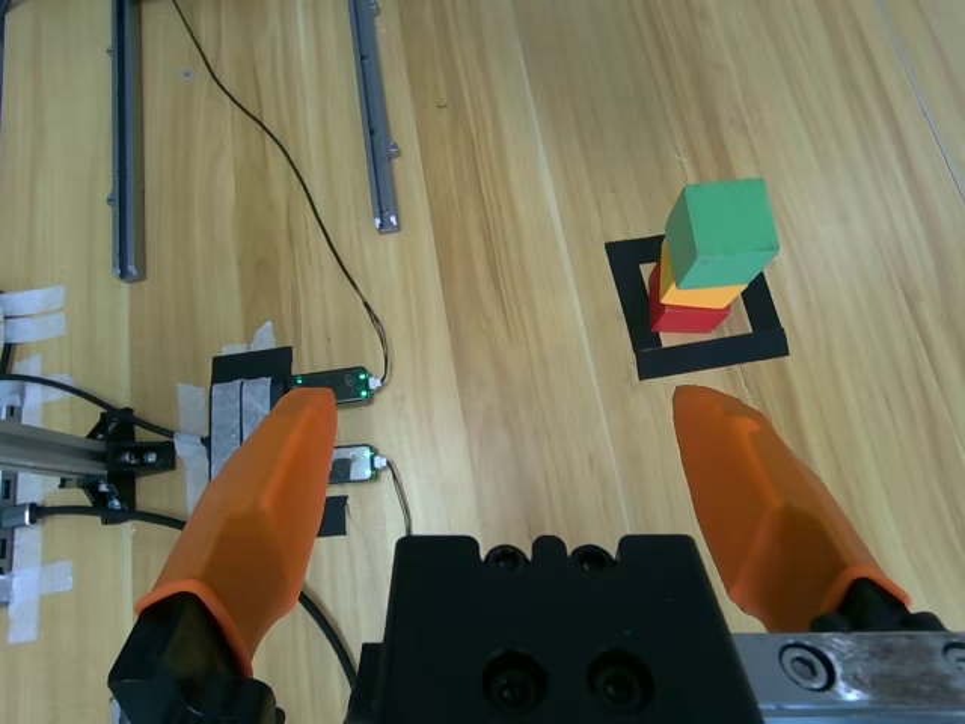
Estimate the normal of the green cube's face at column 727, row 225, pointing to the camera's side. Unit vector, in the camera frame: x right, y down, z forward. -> x=-0.09, y=-0.23, z=-0.97
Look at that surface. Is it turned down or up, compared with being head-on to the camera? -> up
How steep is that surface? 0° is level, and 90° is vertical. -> 4°
